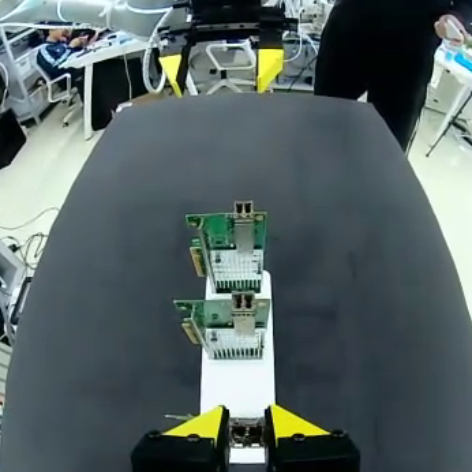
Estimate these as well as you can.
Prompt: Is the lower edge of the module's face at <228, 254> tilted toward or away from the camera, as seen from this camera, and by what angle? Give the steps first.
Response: Normal (right, down, forward): [-0.04, 0.76, -0.65]
Result: Away by 53 degrees

